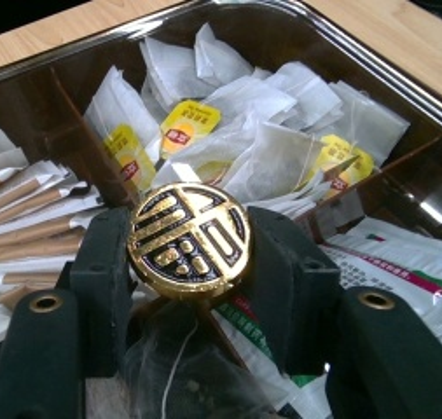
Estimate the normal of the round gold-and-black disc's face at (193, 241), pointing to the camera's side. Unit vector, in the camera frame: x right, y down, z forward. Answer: x=0.06, y=-0.52, z=-0.85
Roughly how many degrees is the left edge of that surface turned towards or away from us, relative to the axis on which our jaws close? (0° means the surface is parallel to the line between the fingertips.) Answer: 6° away.
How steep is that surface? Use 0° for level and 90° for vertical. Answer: 3°.
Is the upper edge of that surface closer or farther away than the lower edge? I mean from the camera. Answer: Farther away.
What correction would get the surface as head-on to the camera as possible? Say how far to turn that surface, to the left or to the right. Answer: 0°.
